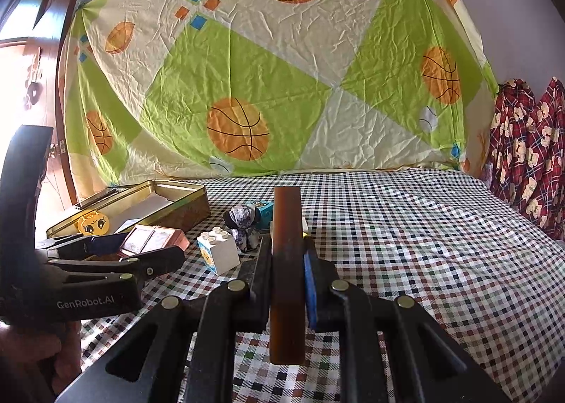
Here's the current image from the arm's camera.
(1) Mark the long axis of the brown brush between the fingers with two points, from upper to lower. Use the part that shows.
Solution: (288, 186) and (288, 365)
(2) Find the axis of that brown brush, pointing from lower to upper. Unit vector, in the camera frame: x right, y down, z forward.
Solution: x=0.01, y=-0.82, z=0.57
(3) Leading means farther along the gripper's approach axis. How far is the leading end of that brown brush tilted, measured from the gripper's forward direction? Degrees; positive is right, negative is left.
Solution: 0
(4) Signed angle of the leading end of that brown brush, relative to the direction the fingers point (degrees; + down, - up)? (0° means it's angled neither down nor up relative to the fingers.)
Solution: -37
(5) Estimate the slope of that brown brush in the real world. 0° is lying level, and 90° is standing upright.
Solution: 32°
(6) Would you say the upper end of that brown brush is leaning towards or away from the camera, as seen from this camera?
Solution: away from the camera
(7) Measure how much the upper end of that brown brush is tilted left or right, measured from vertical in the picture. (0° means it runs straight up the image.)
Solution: 0°
